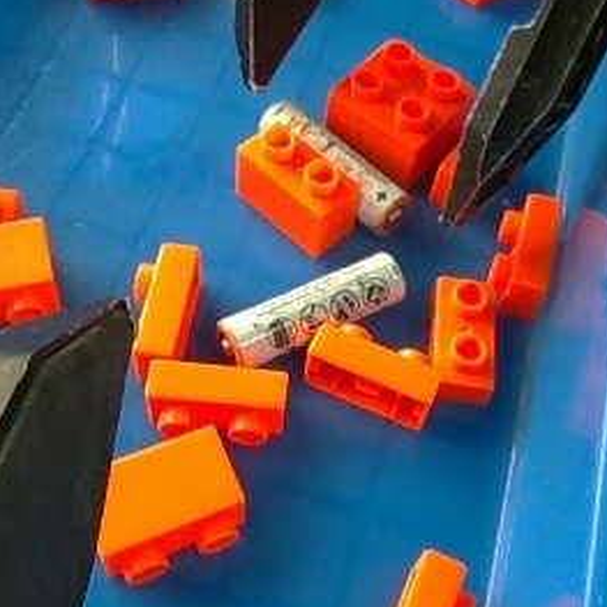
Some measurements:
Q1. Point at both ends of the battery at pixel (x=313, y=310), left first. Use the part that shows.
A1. (x=223, y=350) and (x=402, y=271)

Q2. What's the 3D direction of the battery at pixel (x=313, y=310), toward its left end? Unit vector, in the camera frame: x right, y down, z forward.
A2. [-0.88, 0.38, -0.29]

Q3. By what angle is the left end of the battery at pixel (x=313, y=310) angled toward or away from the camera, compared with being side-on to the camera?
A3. Toward the camera by 18 degrees.

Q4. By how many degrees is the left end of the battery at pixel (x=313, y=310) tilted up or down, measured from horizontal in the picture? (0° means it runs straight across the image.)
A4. Down by 24 degrees.

